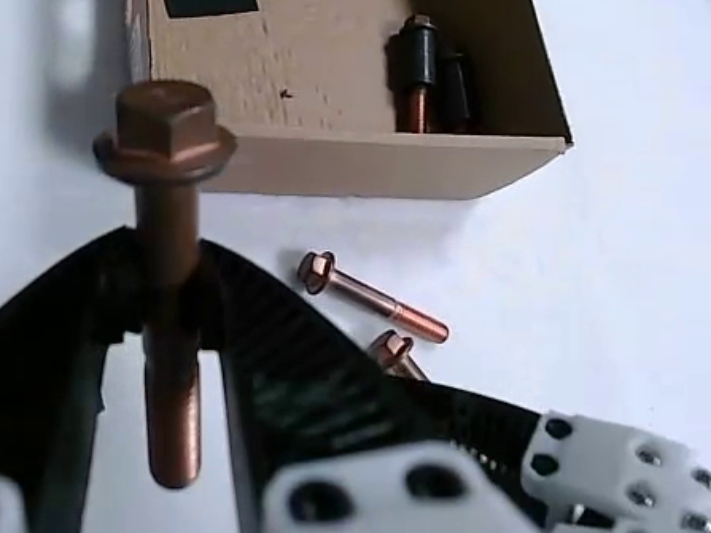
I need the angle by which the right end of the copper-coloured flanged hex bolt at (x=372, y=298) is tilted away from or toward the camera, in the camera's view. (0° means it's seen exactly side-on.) 26 degrees away
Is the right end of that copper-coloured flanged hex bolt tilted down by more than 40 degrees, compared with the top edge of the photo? no
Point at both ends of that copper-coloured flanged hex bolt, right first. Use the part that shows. (x=447, y=338) and (x=301, y=261)
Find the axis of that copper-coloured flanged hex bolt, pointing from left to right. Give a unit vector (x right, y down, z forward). x=0.82, y=0.42, z=0.39
